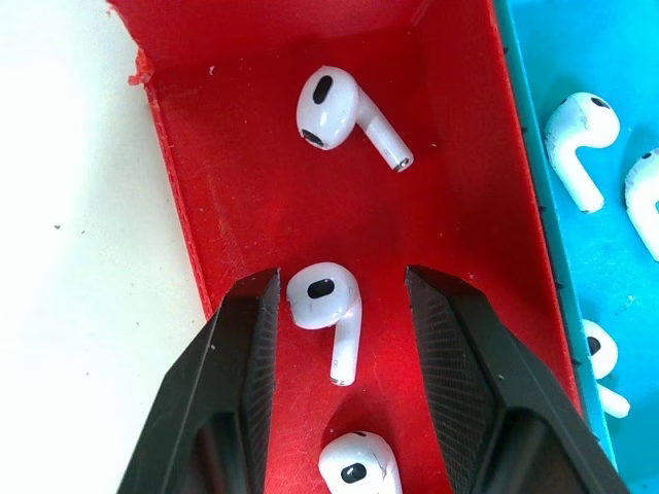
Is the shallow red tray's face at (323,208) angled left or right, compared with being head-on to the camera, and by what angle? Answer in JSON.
{"direction": "right", "degrees": 7}
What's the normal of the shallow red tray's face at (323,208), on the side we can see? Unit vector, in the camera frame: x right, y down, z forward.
x=0.13, y=0.05, z=-0.99
